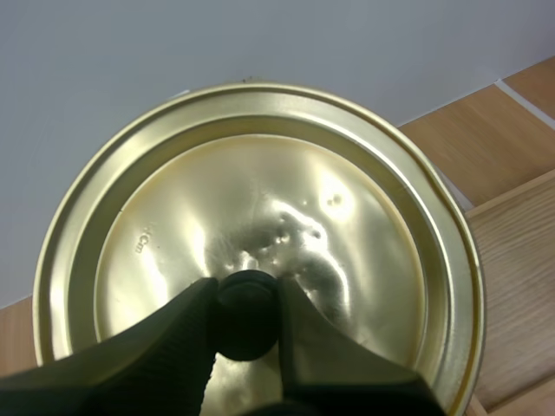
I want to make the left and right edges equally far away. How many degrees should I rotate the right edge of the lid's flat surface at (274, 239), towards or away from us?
Turn it away from us by 5°.
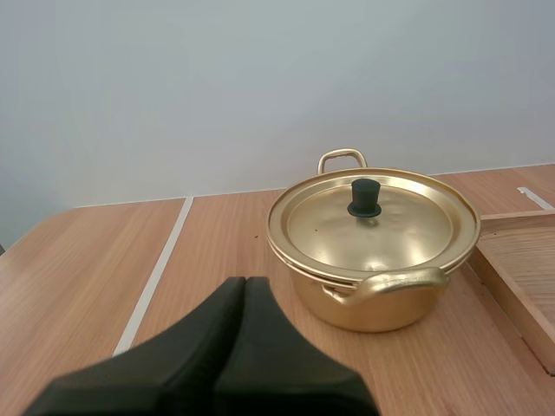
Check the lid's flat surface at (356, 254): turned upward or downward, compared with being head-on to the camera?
Up.
